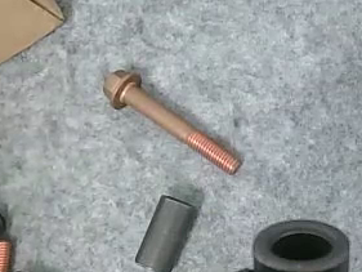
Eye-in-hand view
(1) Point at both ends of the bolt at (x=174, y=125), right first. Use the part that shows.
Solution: (x=238, y=169) and (x=106, y=77)
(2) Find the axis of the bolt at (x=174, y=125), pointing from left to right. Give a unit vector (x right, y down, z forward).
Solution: [0.77, 0.55, -0.32]
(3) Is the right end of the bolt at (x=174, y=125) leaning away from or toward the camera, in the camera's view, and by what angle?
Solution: Toward by 20 degrees.
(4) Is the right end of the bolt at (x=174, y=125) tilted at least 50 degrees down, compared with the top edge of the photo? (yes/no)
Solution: No.
